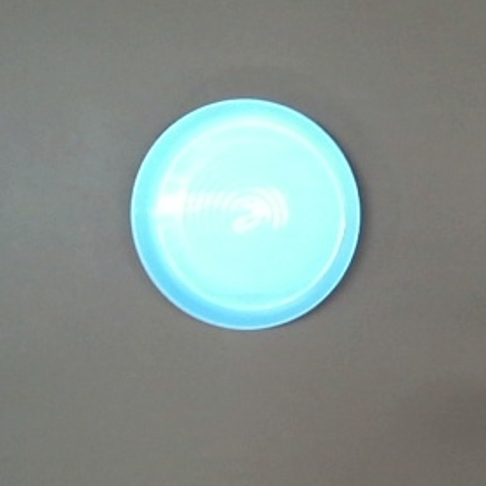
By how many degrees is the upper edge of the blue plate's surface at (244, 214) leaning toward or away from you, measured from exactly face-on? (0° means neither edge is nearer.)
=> 2° away from me
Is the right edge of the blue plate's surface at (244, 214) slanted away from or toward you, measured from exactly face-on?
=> toward me
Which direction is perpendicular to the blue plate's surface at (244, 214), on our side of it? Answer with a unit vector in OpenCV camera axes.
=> [-0.17, 0.00, -0.99]
